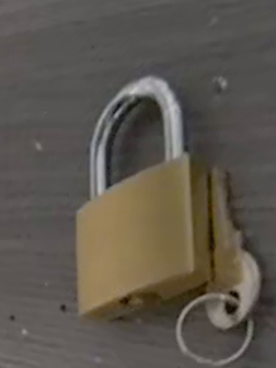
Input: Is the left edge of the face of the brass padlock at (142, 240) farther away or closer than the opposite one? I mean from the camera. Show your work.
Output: Normal (right, down, forward): (-0.68, -0.27, -0.68)
Result: farther away
